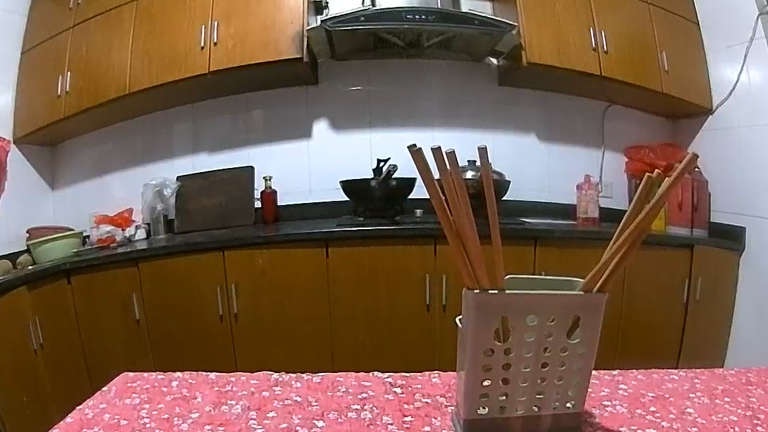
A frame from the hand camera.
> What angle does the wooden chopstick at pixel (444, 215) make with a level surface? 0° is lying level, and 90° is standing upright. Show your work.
Ends: upper (413, 144); lower (472, 289)
Axis, lower to upper (right, down, forward): [-0.40, -0.91, -0.12]
Up: [-0.02, -1.00, -0.02]
Result: 66°
